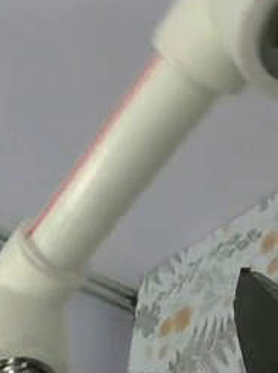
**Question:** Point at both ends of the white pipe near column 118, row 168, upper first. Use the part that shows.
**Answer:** column 189, row 70 and column 49, row 263

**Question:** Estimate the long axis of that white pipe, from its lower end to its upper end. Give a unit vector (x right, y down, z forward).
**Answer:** [0.56, -0.73, -0.39]

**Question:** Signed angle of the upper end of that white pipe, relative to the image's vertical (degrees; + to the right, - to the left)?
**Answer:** 36

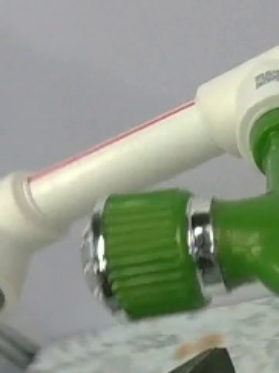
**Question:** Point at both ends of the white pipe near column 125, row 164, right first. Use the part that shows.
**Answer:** column 208, row 127 and column 35, row 204

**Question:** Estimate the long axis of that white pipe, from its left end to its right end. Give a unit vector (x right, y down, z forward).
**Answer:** [0.83, -0.41, -0.38]

